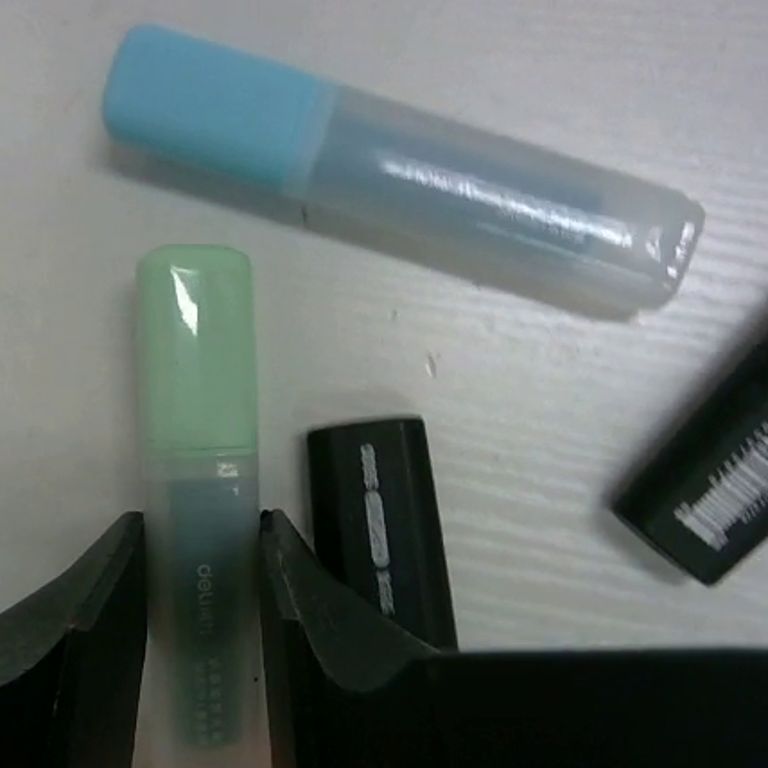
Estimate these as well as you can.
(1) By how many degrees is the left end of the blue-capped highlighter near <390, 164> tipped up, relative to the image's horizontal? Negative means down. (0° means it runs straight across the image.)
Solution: 19
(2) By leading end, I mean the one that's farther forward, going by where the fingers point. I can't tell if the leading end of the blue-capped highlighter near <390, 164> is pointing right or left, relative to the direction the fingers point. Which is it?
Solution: left
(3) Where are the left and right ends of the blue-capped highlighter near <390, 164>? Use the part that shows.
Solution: <110, 67> and <686, 269>
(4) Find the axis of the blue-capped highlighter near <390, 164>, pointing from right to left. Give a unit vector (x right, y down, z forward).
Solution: (-0.93, -0.34, -0.16)
